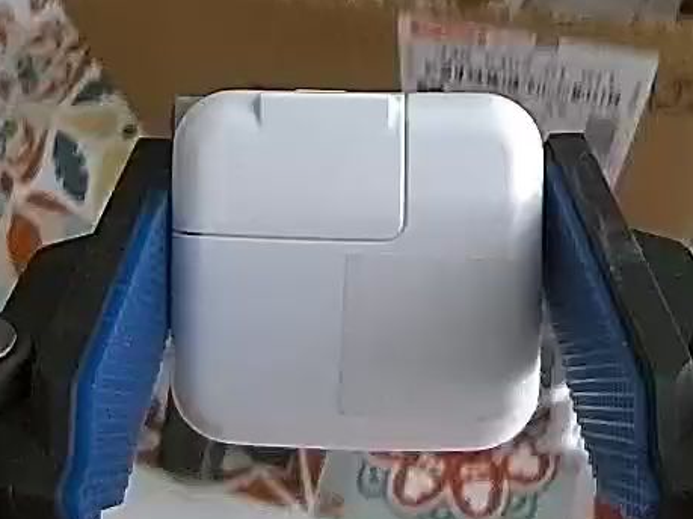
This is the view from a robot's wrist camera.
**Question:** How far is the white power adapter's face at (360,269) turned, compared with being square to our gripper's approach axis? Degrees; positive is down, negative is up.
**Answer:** -31

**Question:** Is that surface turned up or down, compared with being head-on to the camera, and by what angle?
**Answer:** Down by 5°.

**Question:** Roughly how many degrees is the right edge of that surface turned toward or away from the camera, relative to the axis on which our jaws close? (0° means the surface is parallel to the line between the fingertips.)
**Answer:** Toward by 1°.

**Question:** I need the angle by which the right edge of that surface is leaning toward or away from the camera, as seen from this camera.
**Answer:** Toward by 1°.

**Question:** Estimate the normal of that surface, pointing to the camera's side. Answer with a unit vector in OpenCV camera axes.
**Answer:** [-0.03, 0.08, -1.00]

